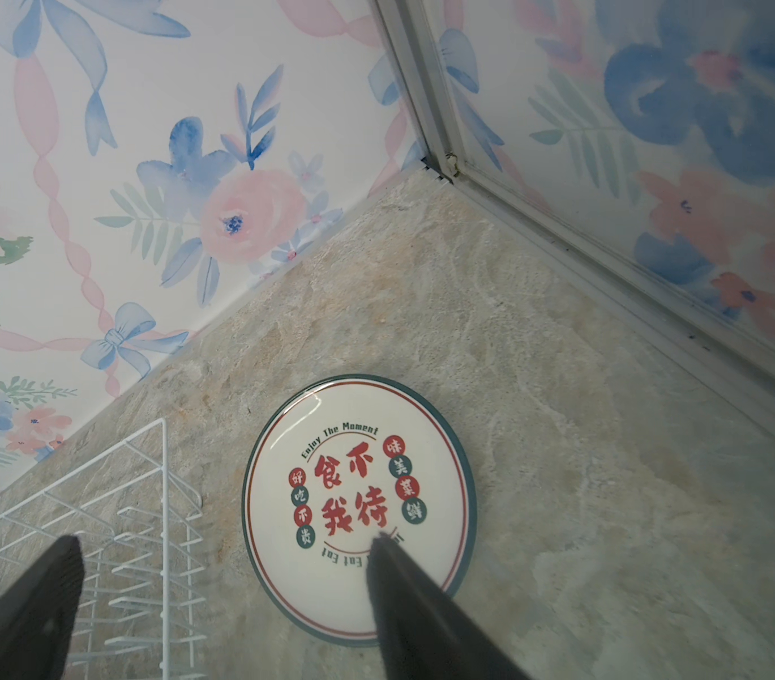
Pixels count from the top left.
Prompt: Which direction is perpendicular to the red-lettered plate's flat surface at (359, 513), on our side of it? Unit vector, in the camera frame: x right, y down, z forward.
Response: (-0.35, -0.48, -0.81)

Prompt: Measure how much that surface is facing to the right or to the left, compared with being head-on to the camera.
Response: left by 23 deg

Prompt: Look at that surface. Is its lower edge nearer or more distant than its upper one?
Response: nearer

